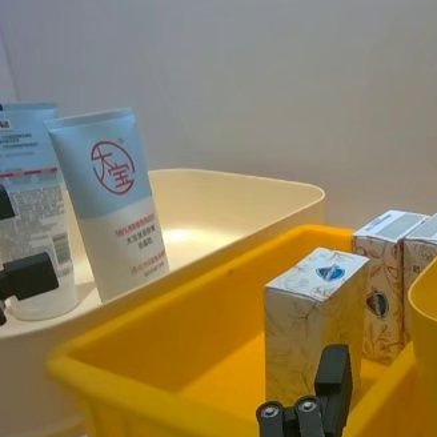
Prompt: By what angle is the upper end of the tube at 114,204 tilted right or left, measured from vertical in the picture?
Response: Left by 13 degrees.

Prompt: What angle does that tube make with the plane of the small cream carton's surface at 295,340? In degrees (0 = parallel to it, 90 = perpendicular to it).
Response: 8 degrees.

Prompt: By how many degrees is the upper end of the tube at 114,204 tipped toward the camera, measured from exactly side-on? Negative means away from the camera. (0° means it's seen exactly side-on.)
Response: 3

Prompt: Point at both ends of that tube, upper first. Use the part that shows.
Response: 93,110 and 134,294

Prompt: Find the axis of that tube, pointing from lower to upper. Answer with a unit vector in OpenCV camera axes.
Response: (-0.16, -0.98, -0.09)

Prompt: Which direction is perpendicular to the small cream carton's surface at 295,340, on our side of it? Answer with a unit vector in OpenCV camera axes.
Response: (-0.61, 0.31, -0.73)

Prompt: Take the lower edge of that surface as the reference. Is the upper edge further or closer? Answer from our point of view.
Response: Closer.

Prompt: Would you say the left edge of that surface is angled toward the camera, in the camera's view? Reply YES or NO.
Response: NO

